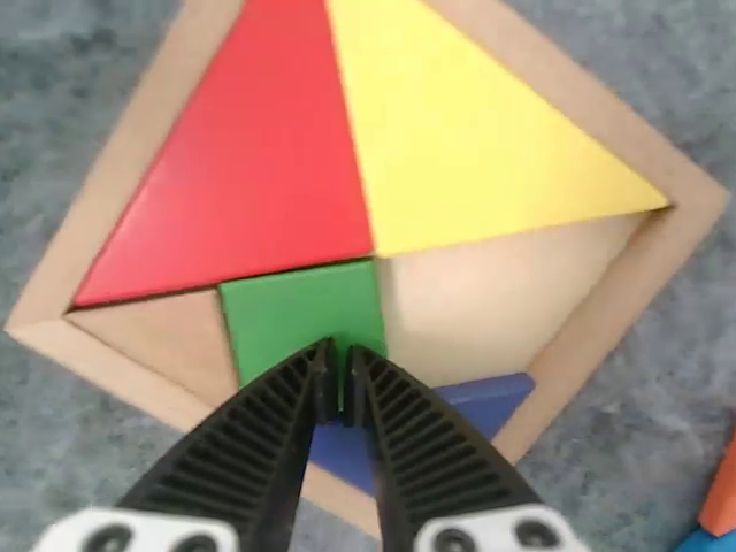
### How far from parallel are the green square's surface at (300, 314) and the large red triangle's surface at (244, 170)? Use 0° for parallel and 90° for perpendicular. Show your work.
Normal (right, down, forward): (0.07, 0.24, -0.97)
Other normal: (0.05, 0.21, -0.98)
Result: 2°

